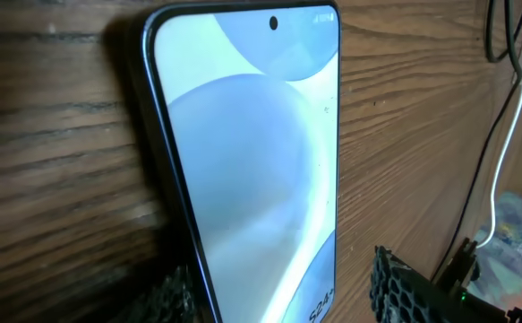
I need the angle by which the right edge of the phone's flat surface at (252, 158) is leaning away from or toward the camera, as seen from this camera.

Away by 42 deg.

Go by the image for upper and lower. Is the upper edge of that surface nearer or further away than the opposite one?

Nearer.

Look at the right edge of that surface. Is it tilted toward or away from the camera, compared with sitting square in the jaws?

Away.

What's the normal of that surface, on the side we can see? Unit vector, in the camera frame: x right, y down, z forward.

[0.67, 0.25, -0.70]

